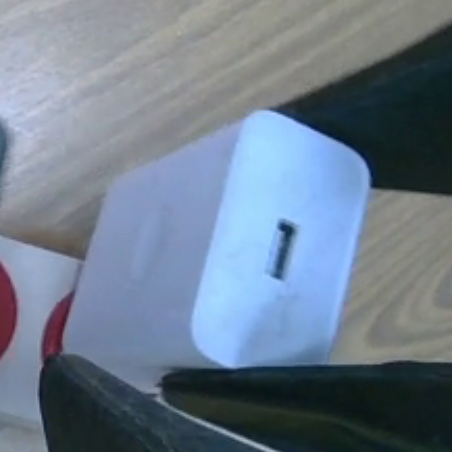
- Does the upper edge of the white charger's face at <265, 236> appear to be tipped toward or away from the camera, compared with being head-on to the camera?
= away from the camera
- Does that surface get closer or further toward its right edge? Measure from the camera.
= further
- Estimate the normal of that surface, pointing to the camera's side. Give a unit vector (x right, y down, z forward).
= (0.58, -0.19, -0.80)
